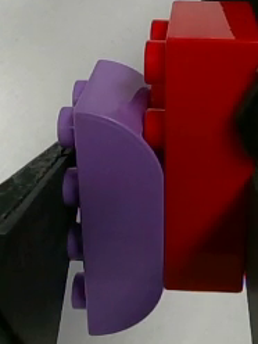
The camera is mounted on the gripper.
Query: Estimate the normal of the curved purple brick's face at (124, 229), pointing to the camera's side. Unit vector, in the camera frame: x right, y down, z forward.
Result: (-0.07, 0.51, -0.86)
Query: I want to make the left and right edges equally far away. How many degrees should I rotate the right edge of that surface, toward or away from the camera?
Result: Turn it 5 deg away from the camera.
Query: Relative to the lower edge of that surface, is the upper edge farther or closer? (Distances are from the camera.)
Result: Closer.
